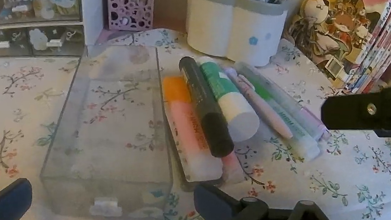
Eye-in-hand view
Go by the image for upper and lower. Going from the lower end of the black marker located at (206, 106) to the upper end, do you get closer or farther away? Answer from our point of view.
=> Farther away.
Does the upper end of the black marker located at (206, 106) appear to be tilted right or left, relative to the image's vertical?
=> Left.
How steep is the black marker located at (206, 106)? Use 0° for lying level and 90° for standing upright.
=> 0 degrees.
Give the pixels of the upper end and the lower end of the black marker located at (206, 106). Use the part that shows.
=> (185, 56) and (223, 157)
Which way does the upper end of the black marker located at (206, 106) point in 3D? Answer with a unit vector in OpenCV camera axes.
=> x=-0.21, y=-0.65, z=0.73
